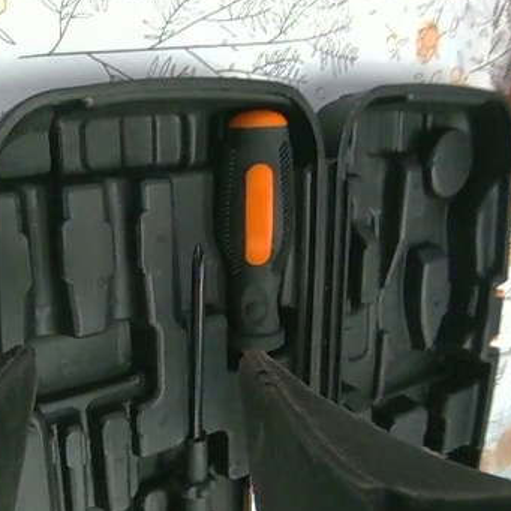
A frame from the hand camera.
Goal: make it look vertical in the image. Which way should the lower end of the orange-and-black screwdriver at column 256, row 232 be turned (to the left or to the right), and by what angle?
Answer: Turn it 3° right
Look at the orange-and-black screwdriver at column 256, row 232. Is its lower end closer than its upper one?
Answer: No
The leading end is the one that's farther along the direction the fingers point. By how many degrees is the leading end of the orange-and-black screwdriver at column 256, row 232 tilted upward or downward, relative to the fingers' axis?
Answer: 59° up
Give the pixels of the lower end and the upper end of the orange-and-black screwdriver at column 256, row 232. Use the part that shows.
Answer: column 250, row 350 and column 261, row 110
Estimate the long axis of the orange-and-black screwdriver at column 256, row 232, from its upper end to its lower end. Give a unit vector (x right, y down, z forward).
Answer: [-0.04, 0.96, 0.28]
